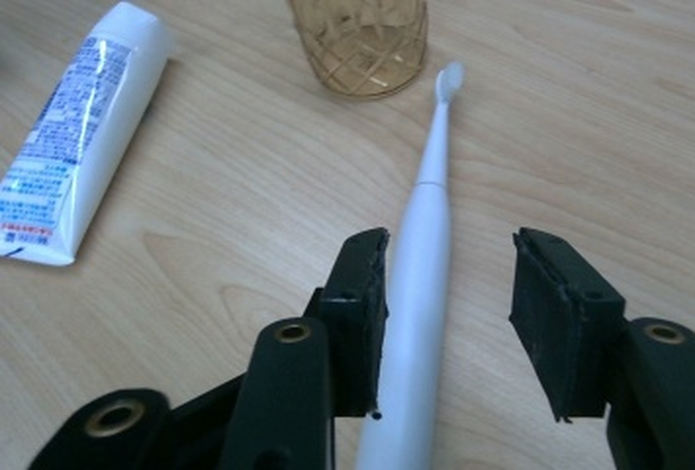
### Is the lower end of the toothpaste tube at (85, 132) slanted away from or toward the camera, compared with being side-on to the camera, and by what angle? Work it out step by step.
Ends: lower (22, 260); upper (144, 10)
Axis, upper to lower (right, down, forward): x=-0.23, y=0.94, z=-0.27
Result: Toward by 19°.

